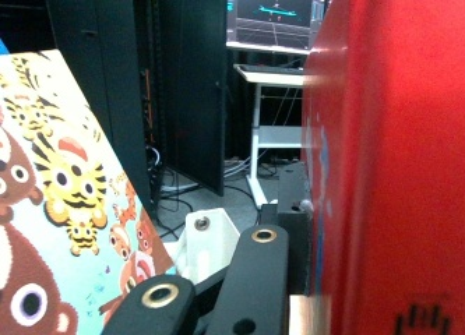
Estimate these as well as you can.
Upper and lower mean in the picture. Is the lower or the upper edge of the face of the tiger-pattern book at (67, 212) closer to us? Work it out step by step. Normal (right, down, forward): [0.95, -0.28, -0.11]
Result: lower
